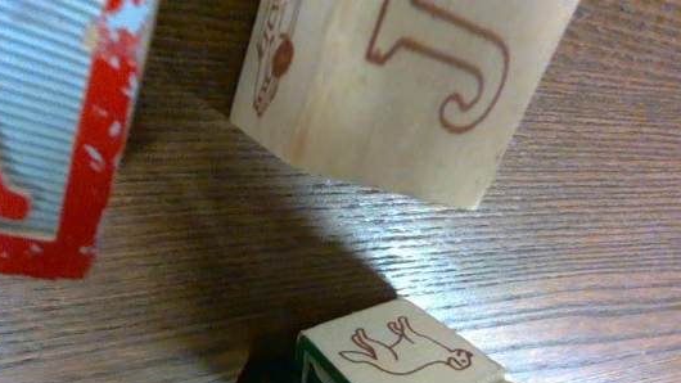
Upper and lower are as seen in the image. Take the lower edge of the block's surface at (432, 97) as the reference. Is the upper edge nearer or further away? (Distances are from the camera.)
Nearer.
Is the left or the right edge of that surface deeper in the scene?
The right edge.
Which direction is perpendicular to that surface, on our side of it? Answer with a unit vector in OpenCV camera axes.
x=0.46, y=0.33, z=-0.82
